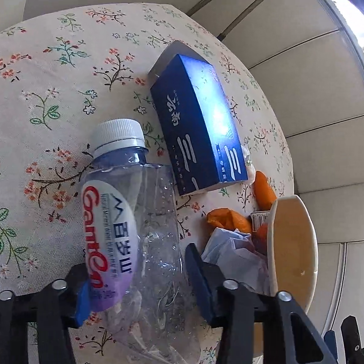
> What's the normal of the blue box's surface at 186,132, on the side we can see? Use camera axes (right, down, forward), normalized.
x=-0.82, y=0.18, z=-0.55
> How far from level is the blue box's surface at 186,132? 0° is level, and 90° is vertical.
81°
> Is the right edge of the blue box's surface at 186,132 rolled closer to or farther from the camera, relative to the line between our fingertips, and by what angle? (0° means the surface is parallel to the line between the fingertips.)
closer to the camera by 65°
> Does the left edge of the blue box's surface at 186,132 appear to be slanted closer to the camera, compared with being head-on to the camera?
no
